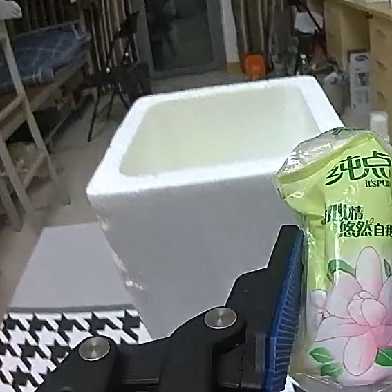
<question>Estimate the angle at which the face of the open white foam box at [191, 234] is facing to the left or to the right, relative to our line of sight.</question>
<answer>5° left</answer>
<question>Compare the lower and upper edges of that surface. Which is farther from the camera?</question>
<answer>lower</answer>
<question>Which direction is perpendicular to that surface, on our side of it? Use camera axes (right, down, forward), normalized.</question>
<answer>(-0.07, 0.53, -0.85)</answer>
